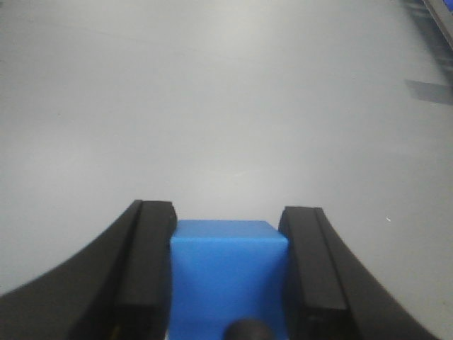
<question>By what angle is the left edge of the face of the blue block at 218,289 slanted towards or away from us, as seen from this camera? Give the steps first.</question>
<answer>Normal (right, down, forward): (0.07, 0.25, -0.96)
Result: 3° towards</answer>
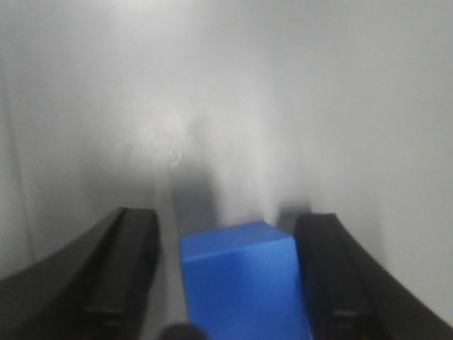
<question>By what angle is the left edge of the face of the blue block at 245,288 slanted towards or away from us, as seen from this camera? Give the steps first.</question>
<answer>Normal (right, down, forward): (0.15, -0.02, -0.99)
Result: 12° towards</answer>
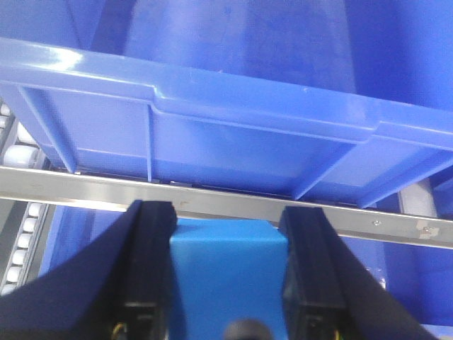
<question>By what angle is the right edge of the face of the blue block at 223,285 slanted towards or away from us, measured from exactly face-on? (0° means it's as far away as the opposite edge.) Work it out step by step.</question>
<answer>Normal (right, down, forward): (0.08, 0.15, -0.99)
Result: 4° away</answer>
